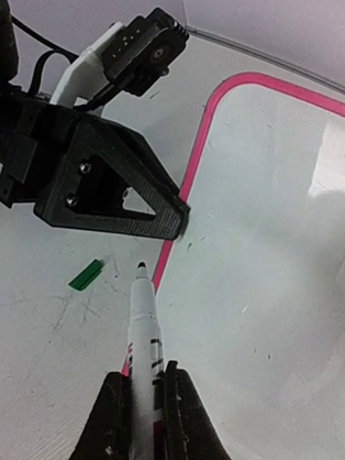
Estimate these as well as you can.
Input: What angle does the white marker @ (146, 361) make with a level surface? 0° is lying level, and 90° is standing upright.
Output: 26°
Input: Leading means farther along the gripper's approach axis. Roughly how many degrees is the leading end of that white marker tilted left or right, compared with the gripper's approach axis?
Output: Left by 2°
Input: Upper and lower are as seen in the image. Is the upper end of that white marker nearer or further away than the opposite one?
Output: Further away
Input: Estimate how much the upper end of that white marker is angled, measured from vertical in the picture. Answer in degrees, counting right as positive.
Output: -2
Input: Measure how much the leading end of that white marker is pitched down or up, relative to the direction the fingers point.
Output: Down by 4°
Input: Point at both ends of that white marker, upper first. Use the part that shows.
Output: (142, 263) and (150, 459)
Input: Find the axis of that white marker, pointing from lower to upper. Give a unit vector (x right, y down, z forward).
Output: (-0.09, -0.47, 0.88)
